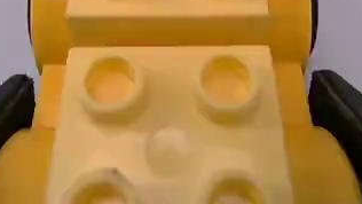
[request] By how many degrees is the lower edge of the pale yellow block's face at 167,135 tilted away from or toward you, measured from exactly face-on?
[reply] 17 degrees toward.
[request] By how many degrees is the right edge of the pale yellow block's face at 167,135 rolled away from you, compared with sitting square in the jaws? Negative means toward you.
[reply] 0
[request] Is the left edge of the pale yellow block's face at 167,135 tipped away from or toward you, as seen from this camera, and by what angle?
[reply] 1 degree away.
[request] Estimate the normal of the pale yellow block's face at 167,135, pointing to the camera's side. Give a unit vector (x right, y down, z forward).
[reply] (0.01, -0.35, -0.94)
